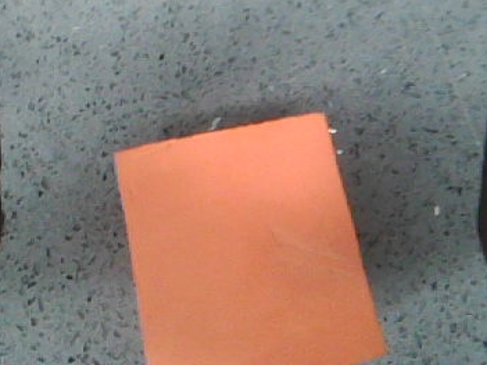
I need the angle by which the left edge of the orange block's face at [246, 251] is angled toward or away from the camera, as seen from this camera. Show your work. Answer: Normal (right, down, forward): (0.12, -0.19, -0.97)
Result: 7 degrees toward
